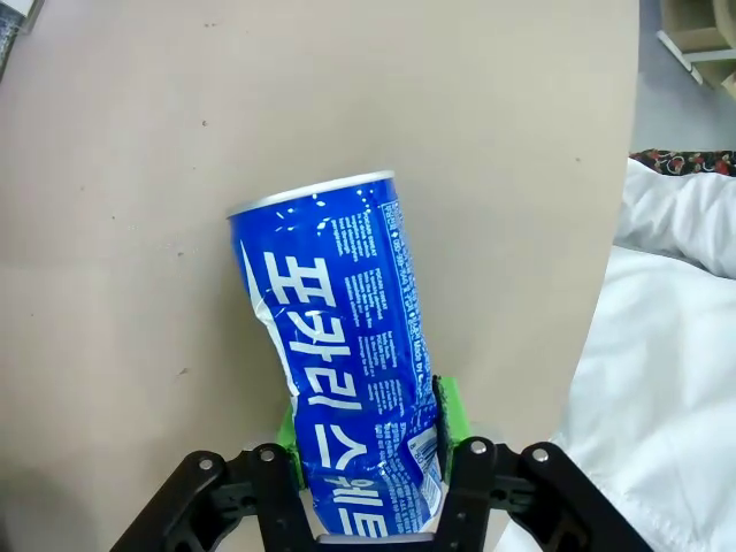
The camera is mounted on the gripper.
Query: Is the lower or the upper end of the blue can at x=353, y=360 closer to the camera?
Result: upper
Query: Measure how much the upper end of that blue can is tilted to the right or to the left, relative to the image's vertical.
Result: 13 deg left
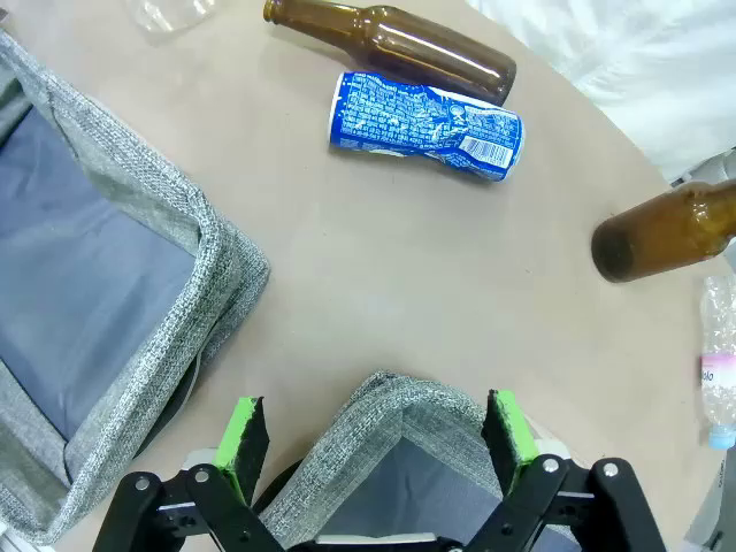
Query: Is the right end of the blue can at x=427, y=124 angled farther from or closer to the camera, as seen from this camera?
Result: farther
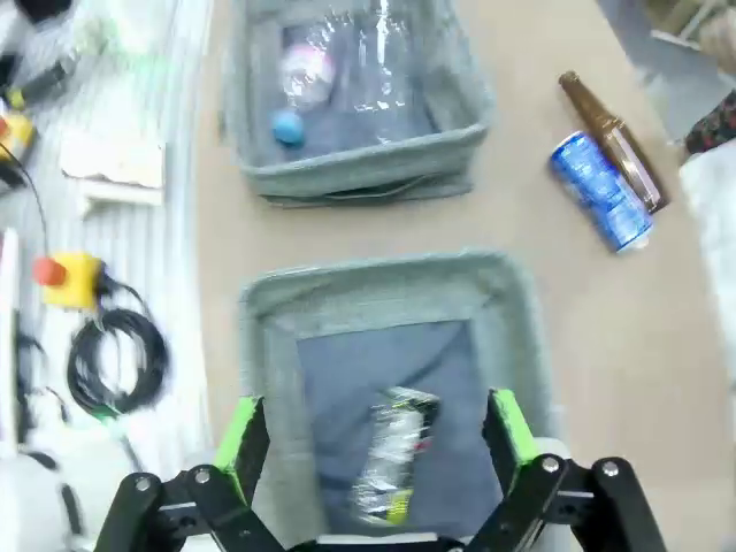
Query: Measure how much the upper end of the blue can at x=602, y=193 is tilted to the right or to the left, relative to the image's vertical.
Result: 37 deg left
